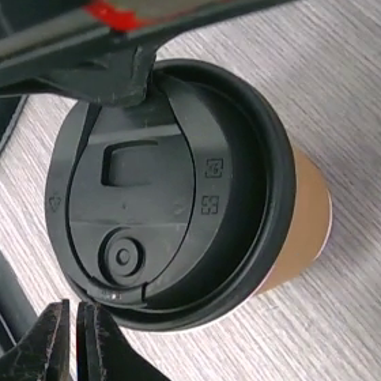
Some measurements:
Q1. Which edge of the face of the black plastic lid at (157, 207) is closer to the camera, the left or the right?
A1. The right edge

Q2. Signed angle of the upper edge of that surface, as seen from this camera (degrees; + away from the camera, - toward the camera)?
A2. 8

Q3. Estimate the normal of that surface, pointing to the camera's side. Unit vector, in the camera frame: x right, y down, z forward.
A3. x=-0.49, y=-0.15, z=-0.86

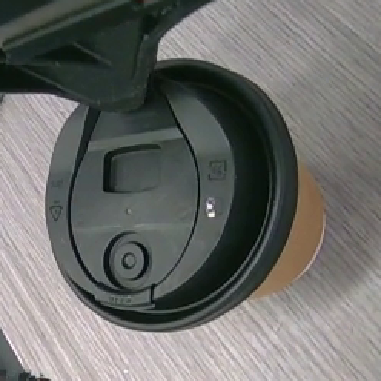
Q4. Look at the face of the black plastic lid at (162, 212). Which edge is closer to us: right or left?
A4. The right edge

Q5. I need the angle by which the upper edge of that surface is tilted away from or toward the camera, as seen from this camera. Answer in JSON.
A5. {"direction": "away", "degrees": 4}

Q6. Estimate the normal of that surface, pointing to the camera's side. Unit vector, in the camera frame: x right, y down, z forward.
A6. x=-0.49, y=-0.09, z=-0.87

